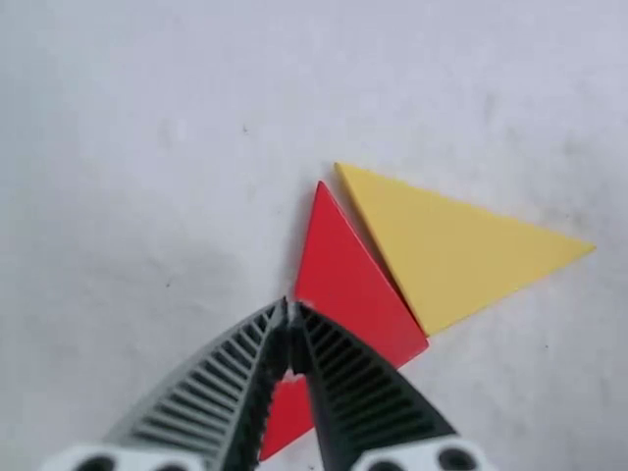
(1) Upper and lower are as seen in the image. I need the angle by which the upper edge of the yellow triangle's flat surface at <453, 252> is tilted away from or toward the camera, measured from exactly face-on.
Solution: Away by 6 degrees
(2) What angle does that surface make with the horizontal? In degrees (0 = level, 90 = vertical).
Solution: 3 degrees
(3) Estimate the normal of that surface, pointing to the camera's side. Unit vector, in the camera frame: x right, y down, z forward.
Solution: (0.03, -0.14, -0.99)
